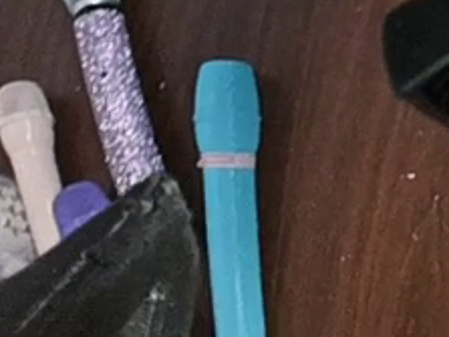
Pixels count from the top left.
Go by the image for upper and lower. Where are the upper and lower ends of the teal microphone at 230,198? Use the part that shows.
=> 225,61 and 242,336
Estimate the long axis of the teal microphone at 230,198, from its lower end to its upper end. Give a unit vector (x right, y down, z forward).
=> (-0.03, -1.00, 0.00)
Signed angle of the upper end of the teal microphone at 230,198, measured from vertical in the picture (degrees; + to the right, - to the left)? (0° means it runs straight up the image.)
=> -4
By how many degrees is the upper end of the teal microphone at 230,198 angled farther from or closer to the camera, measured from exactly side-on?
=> 2° closer to the camera.
